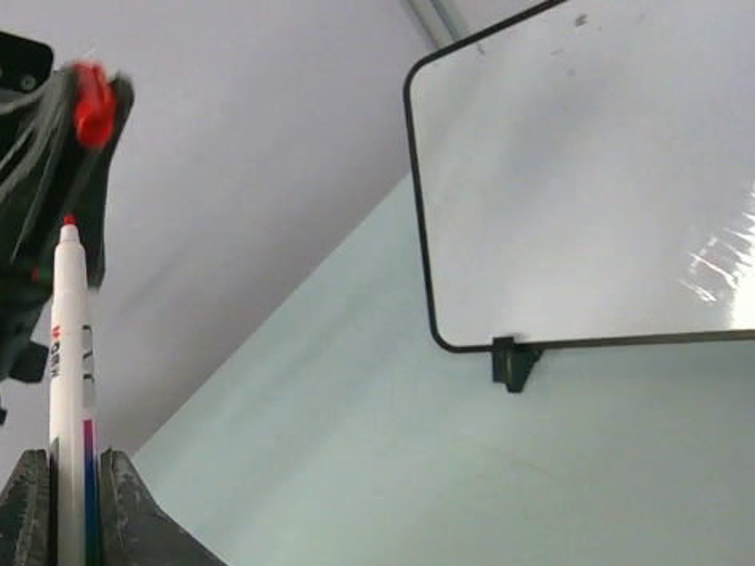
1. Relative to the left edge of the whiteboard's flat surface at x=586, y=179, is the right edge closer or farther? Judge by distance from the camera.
closer
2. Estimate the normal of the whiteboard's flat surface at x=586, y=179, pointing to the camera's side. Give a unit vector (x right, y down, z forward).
[-0.61, 0.07, -0.79]
